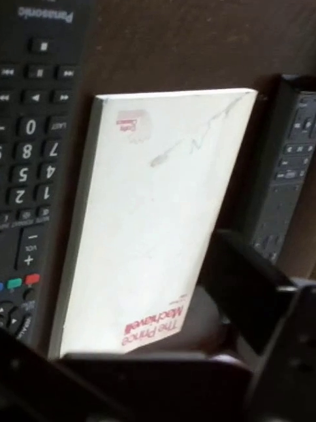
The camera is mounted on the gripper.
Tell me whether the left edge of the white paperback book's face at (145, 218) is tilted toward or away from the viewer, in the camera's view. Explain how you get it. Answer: Normal (right, down, forward): x=0.71, y=0.43, z=-0.57
Result: toward the viewer
